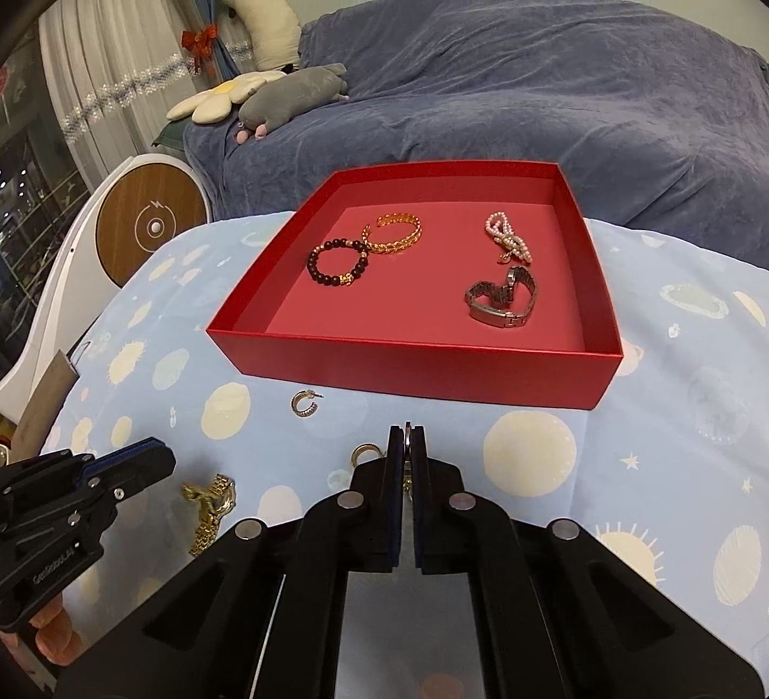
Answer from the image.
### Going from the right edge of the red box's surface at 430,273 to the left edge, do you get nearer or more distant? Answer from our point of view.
More distant

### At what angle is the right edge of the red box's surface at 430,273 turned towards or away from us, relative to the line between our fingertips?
Towards by 10 degrees

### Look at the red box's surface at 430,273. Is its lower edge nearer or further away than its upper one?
Nearer

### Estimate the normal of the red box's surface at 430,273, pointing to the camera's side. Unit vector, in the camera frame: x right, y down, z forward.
[-0.22, -0.60, -0.77]

